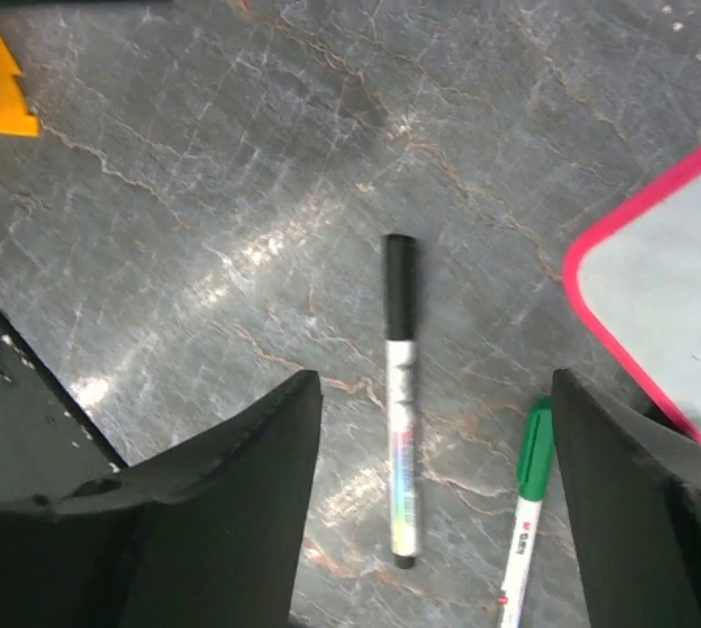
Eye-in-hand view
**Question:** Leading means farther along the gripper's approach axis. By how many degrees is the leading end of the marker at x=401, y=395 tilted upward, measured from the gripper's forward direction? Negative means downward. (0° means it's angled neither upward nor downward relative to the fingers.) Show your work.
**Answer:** Ends: upper x=400, y=234; lower x=403, y=568
Axis, lower to upper (right, down, forward): [-0.02, -0.98, -0.17]
Fingers: [0.10, -0.77, 0.63]
Result: 50

